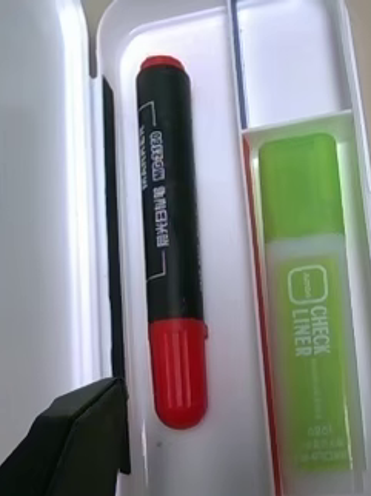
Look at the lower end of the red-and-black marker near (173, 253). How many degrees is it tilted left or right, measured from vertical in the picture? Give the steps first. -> Ends: lower (185, 429); upper (161, 57)
Result: 4° right
